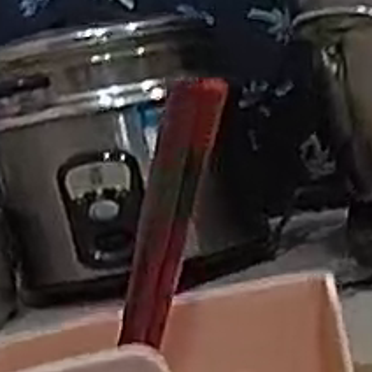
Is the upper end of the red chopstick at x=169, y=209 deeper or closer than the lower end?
closer

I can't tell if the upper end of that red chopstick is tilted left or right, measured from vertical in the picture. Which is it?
right

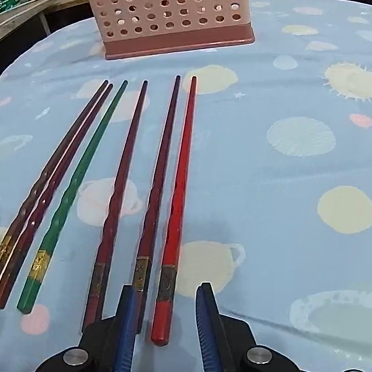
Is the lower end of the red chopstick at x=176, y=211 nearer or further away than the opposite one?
nearer

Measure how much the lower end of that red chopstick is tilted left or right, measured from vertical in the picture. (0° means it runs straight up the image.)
8 degrees left

